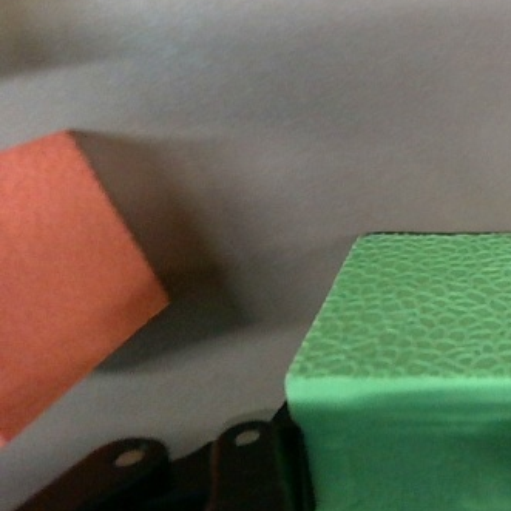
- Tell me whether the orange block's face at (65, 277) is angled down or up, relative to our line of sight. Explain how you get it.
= Normal (right, down, forward): x=0.80, y=-0.29, z=-0.52
Result: Up
